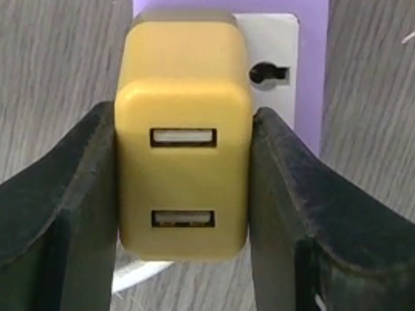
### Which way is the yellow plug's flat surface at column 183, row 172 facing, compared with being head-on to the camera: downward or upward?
down

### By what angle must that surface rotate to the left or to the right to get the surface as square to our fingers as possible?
0°

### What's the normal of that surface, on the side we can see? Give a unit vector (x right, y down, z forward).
(0.02, 0.42, -0.91)

